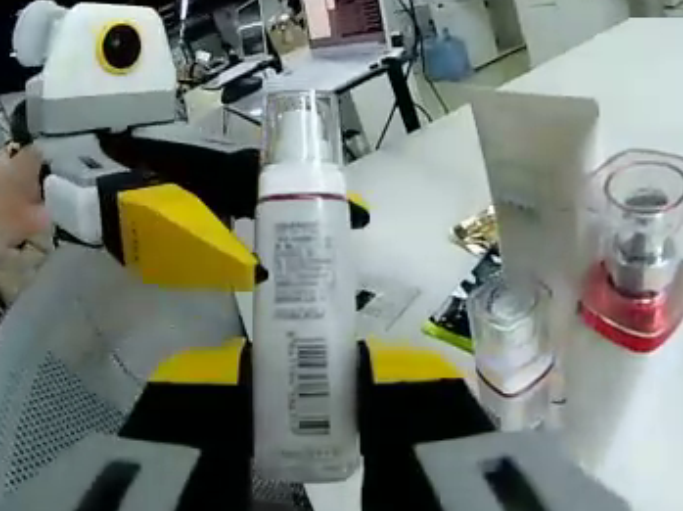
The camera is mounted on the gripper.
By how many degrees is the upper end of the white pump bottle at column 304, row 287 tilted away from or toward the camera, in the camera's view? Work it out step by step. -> Ends: upper column 305, row 87; lower column 304, row 484
Axis, lower to upper (right, down, forward): [-0.03, -0.96, 0.29]
Result: 16 deg away
